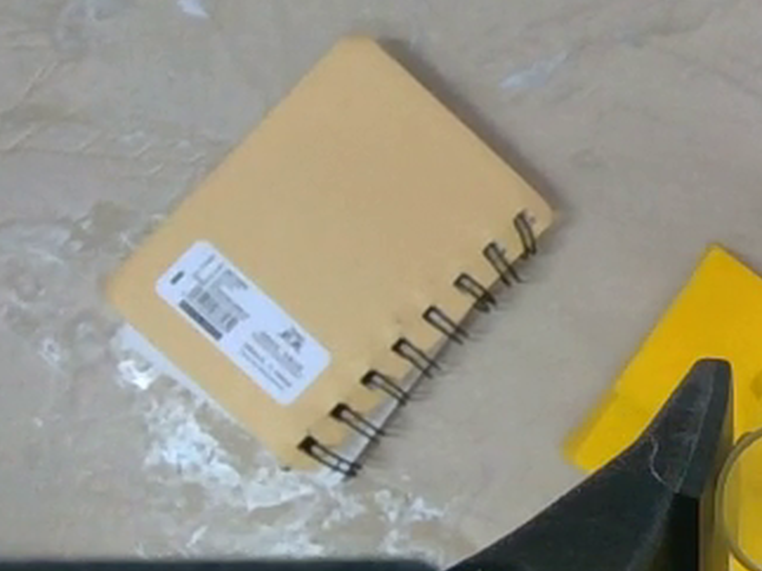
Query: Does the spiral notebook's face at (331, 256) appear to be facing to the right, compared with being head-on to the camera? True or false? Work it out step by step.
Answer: Normal (right, down, forward): x=-0.30, y=-0.01, z=-0.95
Result: false
